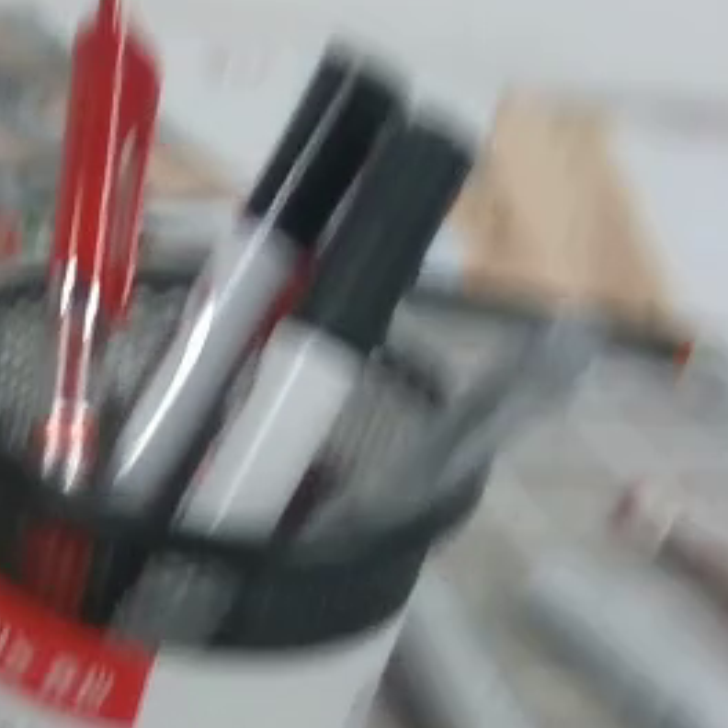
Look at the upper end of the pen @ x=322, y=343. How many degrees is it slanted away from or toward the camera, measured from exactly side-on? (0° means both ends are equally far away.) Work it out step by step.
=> Ends: upper x=438, y=128; lower x=215, y=541
Axis, lower to upper (right, down, forward): [0.45, -0.89, 0.13]
Result: 7° away.
